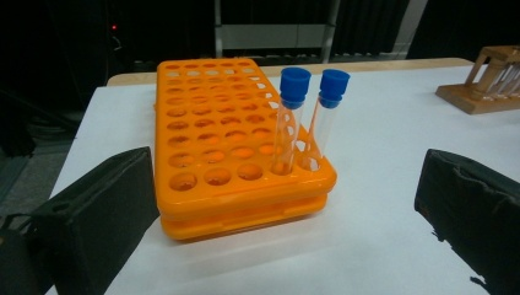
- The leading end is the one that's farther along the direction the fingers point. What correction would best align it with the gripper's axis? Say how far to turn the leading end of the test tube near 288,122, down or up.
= Turn it 63° up
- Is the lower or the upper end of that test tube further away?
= The lower end
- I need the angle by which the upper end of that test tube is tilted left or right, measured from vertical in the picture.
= 9° right
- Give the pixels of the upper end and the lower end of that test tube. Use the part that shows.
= 296,67 and 280,175
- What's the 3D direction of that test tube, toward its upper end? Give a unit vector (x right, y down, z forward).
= [0.04, -0.70, -0.71]
